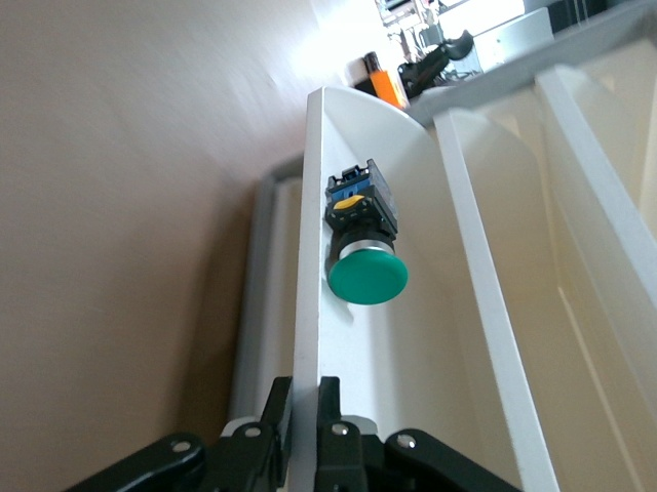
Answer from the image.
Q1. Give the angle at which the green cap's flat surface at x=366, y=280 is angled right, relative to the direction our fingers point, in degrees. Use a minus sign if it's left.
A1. -2

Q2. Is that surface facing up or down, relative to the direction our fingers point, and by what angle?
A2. 36 degrees down

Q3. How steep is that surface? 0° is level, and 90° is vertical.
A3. 84 degrees

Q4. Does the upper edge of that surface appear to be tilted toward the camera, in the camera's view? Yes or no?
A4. yes

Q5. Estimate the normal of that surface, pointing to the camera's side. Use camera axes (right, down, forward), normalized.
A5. (-0.03, 0.65, -0.76)

